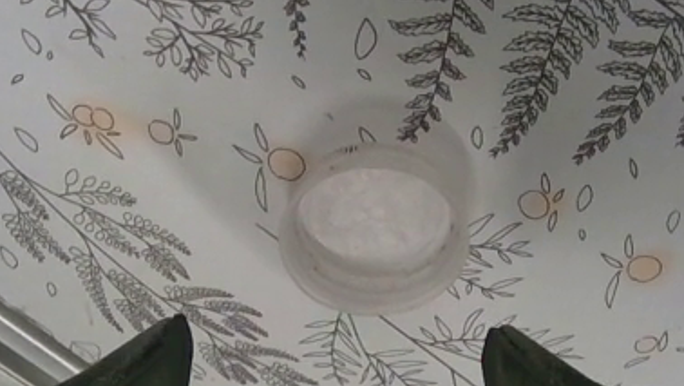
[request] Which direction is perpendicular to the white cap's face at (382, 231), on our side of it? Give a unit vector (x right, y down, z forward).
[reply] [-0.05, 0.55, -0.83]
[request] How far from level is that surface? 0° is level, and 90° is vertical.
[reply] 0°
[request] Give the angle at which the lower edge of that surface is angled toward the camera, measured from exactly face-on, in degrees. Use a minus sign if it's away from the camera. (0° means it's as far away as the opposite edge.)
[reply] -37
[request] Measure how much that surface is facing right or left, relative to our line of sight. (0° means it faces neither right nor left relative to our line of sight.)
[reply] Left by 1°
